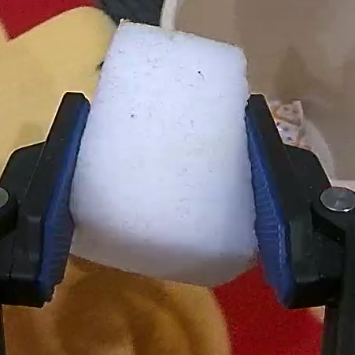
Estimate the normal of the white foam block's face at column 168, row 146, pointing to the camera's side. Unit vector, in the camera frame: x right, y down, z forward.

x=0.23, y=-0.39, z=-0.89

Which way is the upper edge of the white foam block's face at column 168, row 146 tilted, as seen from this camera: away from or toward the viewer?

Away.

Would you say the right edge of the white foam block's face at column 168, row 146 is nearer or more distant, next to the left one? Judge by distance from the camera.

More distant.

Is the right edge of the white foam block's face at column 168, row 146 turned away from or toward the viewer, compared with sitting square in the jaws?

Away.

